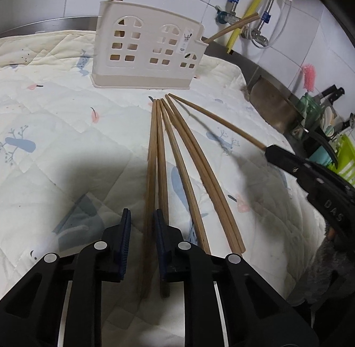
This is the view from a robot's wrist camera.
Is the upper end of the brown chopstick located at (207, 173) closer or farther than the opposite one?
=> Farther.
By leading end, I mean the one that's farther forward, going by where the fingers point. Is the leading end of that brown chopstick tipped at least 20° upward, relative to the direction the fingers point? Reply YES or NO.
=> YES
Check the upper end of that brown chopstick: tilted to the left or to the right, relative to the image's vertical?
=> To the left.
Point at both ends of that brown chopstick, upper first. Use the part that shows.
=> (163, 96) and (239, 254)
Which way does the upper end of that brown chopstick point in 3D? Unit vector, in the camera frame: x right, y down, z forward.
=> [-0.33, -0.83, 0.45]
